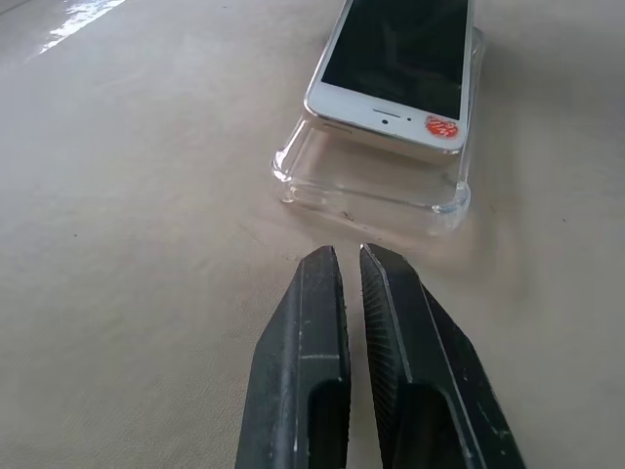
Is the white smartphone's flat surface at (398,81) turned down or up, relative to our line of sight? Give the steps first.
Normal (right, down, forward): [0.07, -0.51, -0.86]
Result: Up.
